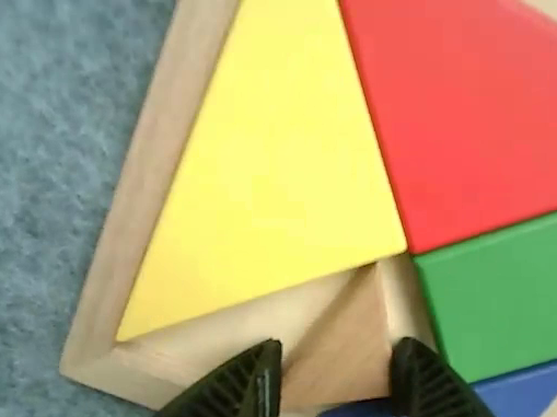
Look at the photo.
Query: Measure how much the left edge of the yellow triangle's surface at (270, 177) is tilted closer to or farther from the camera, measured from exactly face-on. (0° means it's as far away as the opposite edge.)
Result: 3 degrees farther
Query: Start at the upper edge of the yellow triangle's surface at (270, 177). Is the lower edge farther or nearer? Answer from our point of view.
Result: Farther
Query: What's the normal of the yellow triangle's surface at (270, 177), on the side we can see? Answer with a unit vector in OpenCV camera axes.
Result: (-0.04, 0.30, -0.95)
